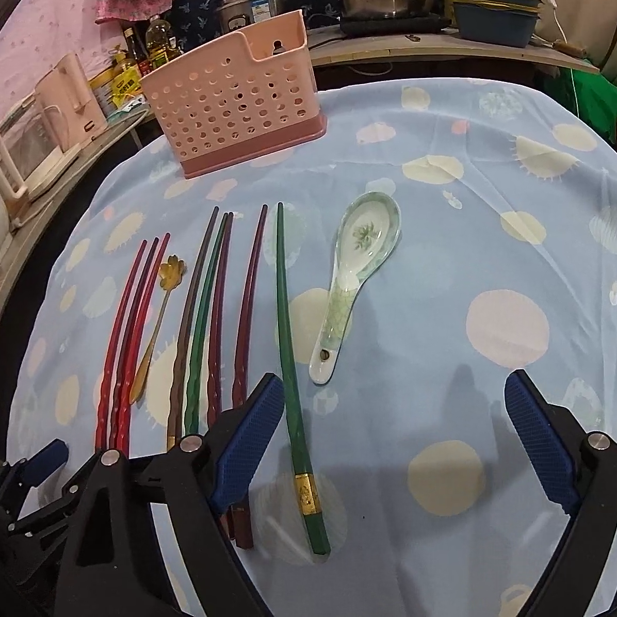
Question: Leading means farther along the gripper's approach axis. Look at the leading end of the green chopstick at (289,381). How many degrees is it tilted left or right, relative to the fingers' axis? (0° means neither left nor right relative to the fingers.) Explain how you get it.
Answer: Ends: upper (280,202); lower (323,554)
Axis, lower to upper (right, down, forward): (-0.10, -0.80, 0.59)
Fingers: (0.26, -0.30, 0.92)
Result: 19° left

